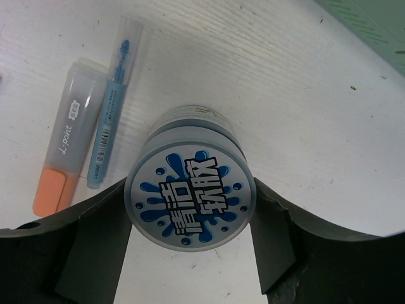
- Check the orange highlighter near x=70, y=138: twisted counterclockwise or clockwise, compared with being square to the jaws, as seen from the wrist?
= CW
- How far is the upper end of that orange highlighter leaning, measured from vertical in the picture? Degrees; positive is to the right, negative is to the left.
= 18
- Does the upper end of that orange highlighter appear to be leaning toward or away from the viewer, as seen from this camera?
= toward
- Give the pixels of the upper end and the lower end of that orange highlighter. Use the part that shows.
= x=95, y=62 and x=45, y=217
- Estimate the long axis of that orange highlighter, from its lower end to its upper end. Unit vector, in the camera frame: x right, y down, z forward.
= x=0.41, y=-0.89, z=-0.20
